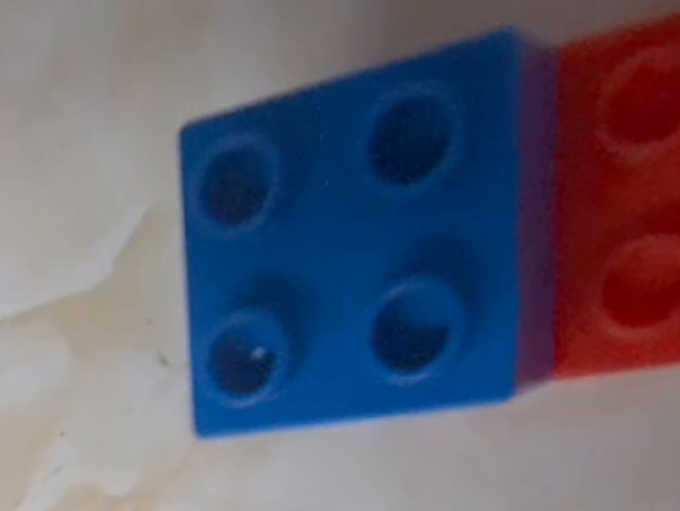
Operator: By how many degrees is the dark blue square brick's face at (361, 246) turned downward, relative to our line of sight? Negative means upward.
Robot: 0
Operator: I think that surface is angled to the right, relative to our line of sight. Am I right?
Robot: Nope.
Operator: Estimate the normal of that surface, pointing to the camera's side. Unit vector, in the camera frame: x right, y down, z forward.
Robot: (-0.20, 0.00, -0.98)
